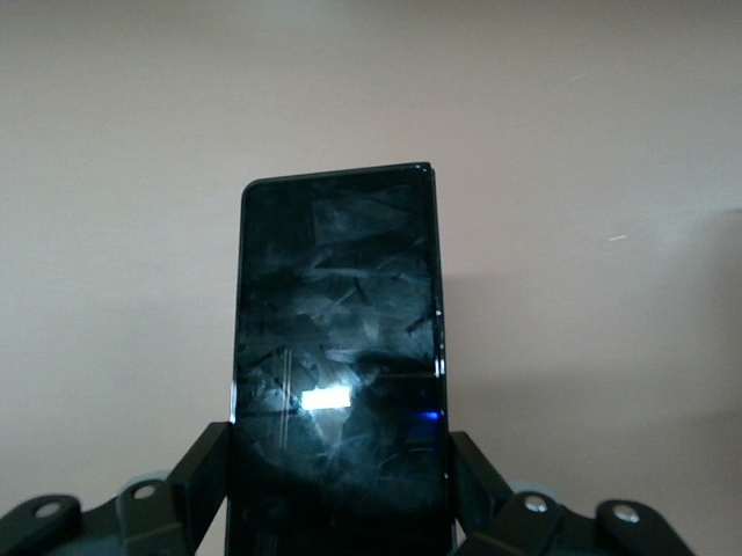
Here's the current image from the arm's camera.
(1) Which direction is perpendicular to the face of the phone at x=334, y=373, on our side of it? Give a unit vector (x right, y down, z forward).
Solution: x=-0.16, y=-0.25, z=-0.96
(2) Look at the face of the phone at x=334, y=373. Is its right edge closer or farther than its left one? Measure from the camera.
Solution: Closer.
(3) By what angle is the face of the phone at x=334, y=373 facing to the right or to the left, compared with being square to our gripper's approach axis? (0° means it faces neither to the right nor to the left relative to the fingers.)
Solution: 10° left.
